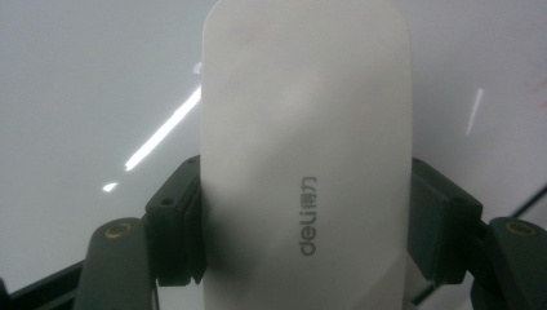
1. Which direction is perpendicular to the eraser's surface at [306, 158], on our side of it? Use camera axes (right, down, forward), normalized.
x=0.00, y=0.00, z=-1.00
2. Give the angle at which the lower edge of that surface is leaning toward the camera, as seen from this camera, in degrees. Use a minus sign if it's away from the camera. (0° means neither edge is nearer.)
0
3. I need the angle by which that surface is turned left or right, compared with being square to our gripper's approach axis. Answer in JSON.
{"direction": "none", "degrees": 0}
